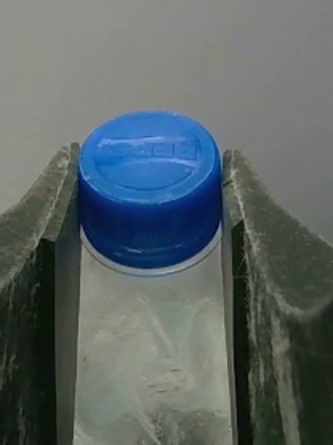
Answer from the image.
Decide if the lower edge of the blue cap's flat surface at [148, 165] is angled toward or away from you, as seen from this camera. toward
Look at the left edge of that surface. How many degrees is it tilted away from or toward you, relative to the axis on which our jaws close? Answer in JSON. {"direction": "toward", "degrees": 4}
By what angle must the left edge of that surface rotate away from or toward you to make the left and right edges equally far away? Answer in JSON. {"turn": "away", "degrees": 1}
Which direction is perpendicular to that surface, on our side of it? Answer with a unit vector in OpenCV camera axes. [0.02, -0.65, -0.76]
